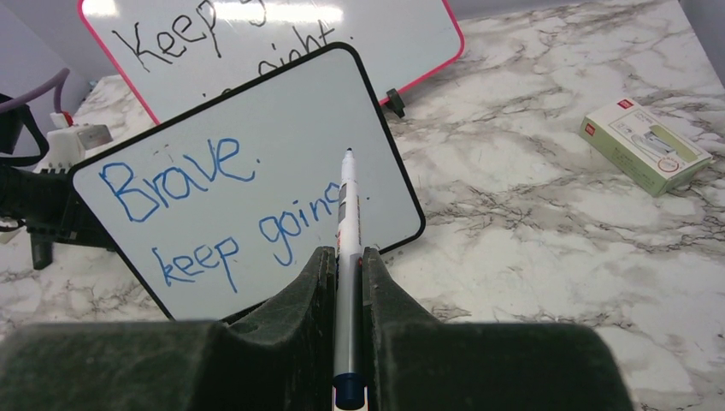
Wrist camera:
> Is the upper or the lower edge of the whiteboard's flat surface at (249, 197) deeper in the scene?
Lower
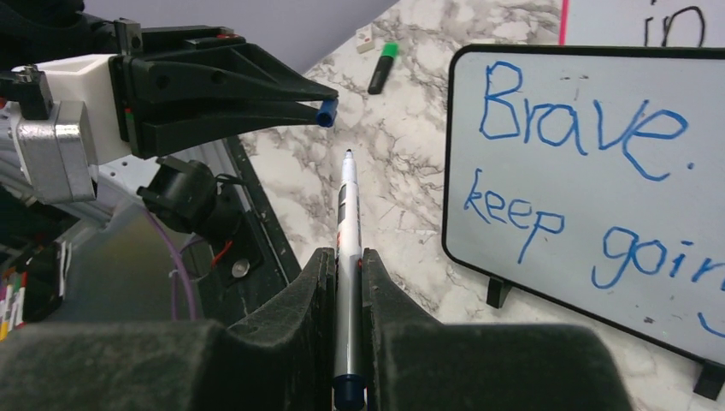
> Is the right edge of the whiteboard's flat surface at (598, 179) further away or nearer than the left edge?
Nearer
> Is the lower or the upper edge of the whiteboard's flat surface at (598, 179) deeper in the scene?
Lower
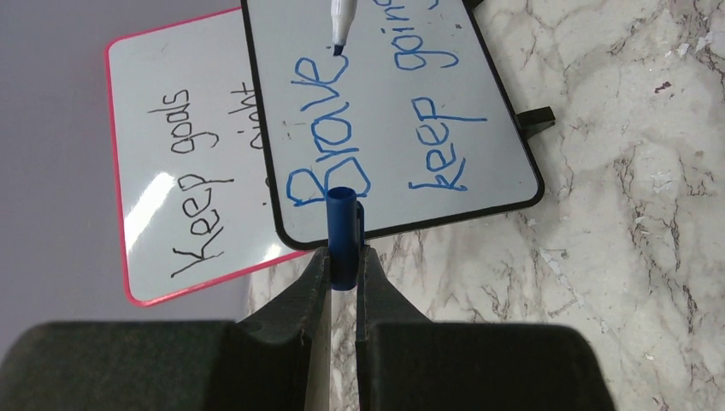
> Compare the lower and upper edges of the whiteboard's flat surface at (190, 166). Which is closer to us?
Lower
